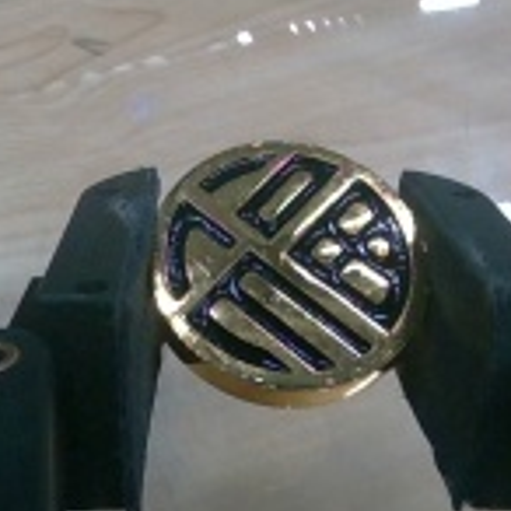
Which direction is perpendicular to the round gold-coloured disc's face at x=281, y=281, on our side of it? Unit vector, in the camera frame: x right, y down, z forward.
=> [0.04, -0.41, -0.91]
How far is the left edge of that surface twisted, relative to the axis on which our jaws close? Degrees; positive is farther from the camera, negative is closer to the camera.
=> 1
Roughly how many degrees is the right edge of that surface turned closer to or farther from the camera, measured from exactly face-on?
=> 5 degrees farther.
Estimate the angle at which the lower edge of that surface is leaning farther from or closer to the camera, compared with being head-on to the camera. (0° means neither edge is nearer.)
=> 22 degrees closer.
